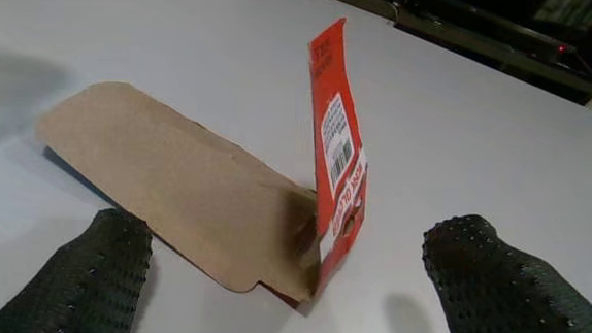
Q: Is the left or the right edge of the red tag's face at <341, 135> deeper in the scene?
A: The right edge.
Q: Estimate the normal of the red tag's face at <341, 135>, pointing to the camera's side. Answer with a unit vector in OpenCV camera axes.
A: (0.91, -0.03, -0.42)
